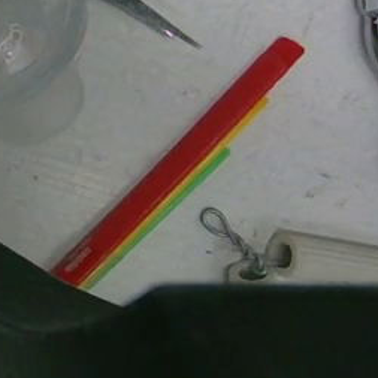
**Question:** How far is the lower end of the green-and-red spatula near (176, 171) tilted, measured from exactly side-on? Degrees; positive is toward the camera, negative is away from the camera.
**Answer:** -1

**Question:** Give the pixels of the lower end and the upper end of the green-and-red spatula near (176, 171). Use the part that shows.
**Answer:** (66, 286) and (299, 42)

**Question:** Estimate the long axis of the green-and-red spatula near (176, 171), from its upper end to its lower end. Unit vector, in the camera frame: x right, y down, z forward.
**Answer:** x=-0.66, y=0.75, z=0.03

